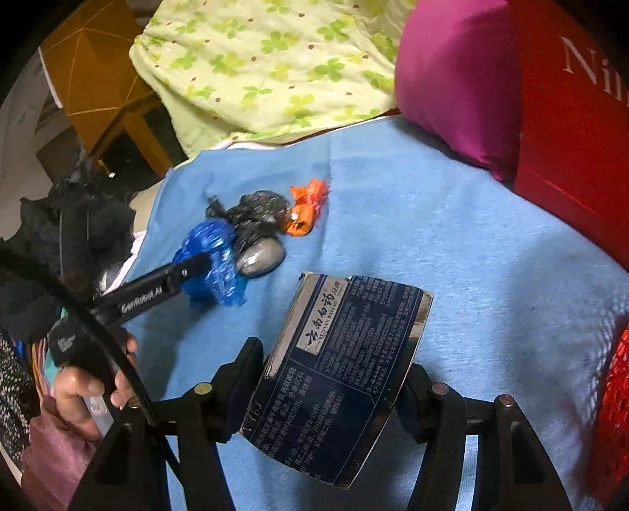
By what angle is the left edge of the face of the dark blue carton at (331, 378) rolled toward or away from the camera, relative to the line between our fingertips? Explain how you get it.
Normal (right, down, forward): (-0.28, -0.46, -0.84)
Line between the fingertips: (1.00, 0.00, -0.01)
Result: Away by 16°

